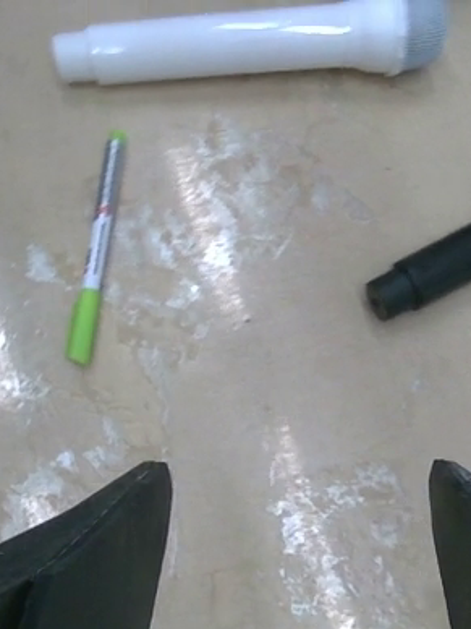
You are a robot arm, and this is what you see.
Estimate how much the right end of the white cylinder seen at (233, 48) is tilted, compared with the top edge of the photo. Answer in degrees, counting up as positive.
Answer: 3
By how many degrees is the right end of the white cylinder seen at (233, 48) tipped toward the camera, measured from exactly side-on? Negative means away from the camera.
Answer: -3
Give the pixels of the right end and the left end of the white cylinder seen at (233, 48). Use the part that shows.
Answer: (406, 39) and (54, 59)
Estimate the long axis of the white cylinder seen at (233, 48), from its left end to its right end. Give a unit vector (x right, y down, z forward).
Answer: (0.99, -0.10, 0.01)
